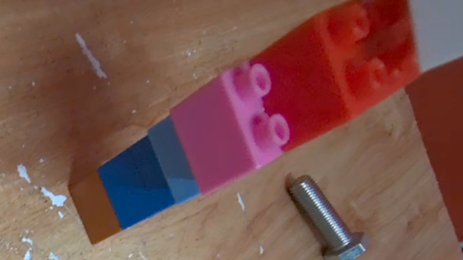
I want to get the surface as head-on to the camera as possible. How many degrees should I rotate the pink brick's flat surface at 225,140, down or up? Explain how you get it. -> Normal (right, down, forward): (-0.48, 0.21, -0.85)
Result: turn it up by 15°
